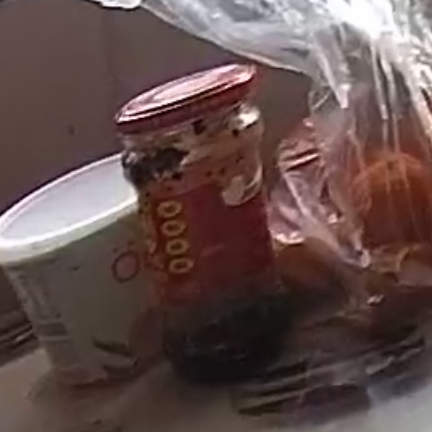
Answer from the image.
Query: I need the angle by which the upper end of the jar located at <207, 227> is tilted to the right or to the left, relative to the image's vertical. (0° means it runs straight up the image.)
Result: left by 6 degrees
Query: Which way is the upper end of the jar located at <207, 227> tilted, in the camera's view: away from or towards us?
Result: towards
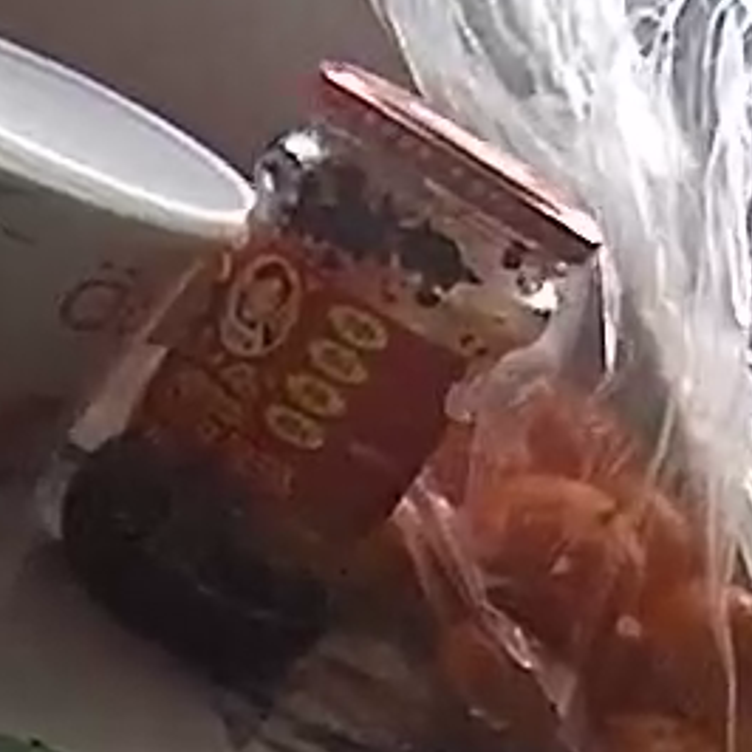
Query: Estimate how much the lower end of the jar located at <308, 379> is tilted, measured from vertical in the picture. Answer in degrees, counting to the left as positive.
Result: 33
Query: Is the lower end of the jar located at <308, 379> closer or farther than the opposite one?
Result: farther
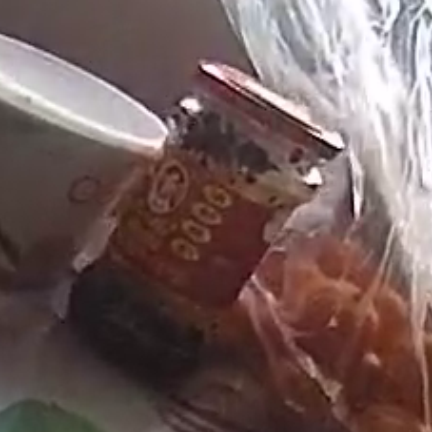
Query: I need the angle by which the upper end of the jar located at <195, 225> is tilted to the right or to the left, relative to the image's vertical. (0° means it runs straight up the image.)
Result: right by 33 degrees
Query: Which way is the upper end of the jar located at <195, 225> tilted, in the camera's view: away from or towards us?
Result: towards
